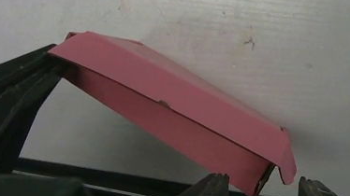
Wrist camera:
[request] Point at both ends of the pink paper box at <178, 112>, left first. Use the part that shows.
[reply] <61, 37> and <291, 183>
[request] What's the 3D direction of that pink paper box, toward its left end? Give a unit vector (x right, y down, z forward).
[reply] x=-0.81, y=-0.53, z=0.25
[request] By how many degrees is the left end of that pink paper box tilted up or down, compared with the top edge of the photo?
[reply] 32 deg up
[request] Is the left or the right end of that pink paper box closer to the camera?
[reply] Right
